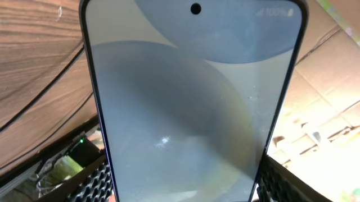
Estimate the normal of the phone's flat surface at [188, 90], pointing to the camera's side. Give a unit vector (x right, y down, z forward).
(-0.01, 0.42, -0.91)

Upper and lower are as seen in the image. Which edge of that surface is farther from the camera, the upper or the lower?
lower

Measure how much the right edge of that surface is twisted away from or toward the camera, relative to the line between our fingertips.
0 degrees

